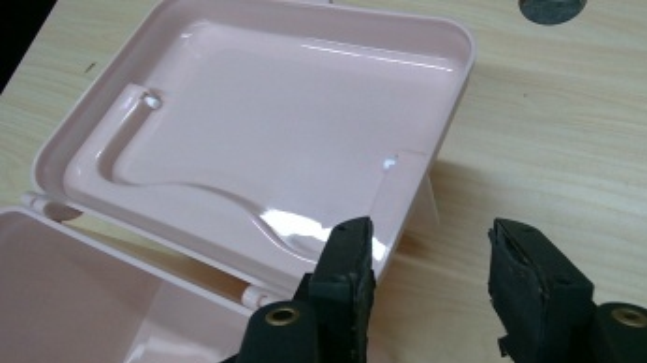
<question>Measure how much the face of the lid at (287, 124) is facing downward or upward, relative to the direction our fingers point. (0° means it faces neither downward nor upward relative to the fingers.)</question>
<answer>up by 39°</answer>
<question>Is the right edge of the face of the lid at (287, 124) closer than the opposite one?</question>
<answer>yes</answer>
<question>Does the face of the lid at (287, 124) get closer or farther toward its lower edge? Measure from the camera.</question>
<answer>closer</answer>
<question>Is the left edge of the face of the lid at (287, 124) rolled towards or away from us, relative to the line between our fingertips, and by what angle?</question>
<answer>away by 12°</answer>
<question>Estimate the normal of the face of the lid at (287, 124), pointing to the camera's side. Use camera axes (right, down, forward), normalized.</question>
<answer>x=-0.35, y=-0.44, z=-0.83</answer>
